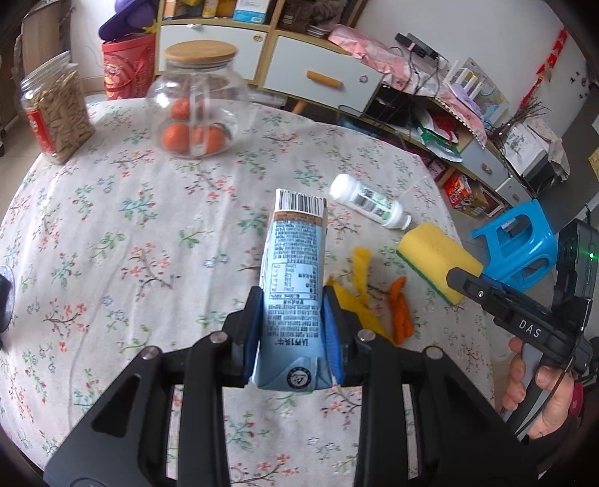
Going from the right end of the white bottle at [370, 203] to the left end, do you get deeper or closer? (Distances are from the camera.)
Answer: Closer.
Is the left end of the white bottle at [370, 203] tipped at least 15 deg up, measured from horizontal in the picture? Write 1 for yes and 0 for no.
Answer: 1
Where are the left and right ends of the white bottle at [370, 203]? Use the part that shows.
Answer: [332, 182] and [408, 226]
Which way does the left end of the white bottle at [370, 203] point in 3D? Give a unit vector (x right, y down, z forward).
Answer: (-0.89, -0.45, -0.11)
